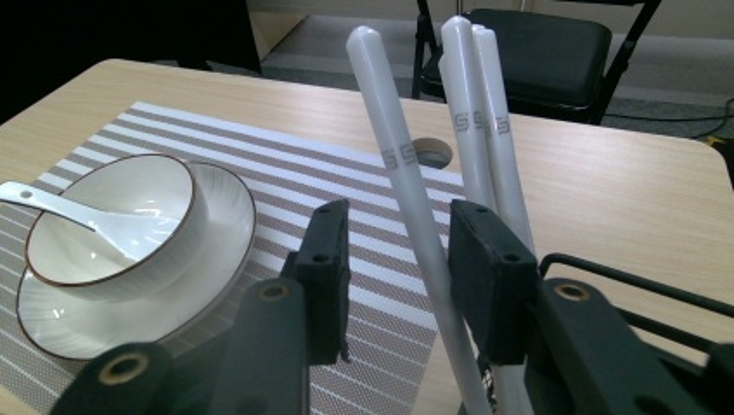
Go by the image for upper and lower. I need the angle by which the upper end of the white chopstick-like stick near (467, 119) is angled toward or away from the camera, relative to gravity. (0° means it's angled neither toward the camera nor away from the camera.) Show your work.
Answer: Ends: upper (451, 18); lower (483, 211)
Axis, lower to upper (right, down, forward): [-0.21, -0.96, -0.17]
Up: [-0.10, -0.64, -0.76]
Result: Away from the camera by 37 degrees.
